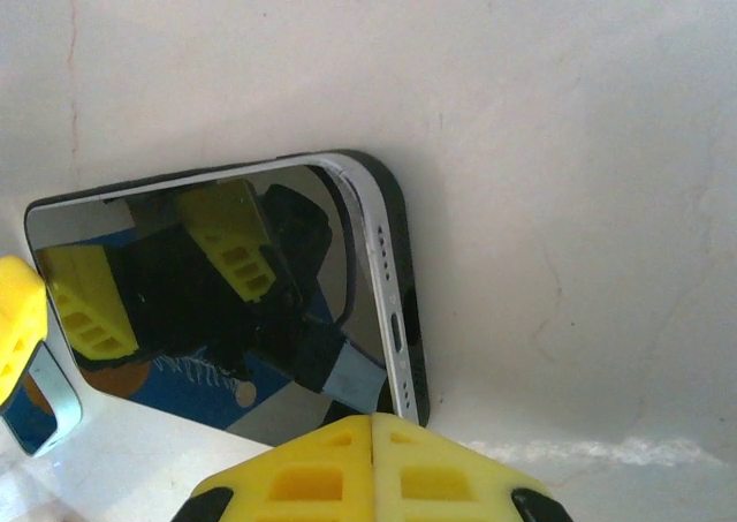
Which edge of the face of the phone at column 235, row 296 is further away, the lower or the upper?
the lower edge
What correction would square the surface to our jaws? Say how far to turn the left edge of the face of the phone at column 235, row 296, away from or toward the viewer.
turn it toward the viewer by 30°
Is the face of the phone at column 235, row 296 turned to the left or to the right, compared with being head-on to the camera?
to the left
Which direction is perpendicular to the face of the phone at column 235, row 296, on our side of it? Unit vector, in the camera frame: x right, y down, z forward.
x=-0.51, y=0.27, z=-0.82
